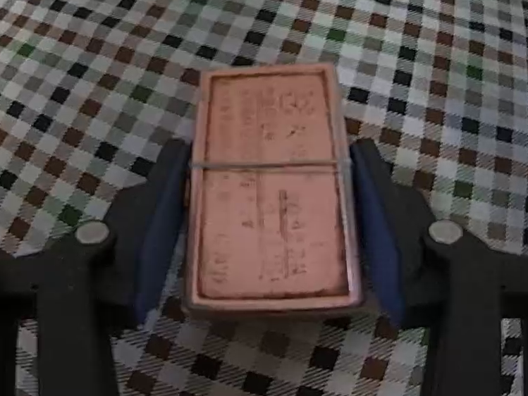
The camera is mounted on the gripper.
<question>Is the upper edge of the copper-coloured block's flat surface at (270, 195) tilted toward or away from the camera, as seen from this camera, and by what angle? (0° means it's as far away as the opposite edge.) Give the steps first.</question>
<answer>Normal (right, down, forward): x=-0.09, y=-0.31, z=-0.95
Result: away from the camera by 18°</answer>
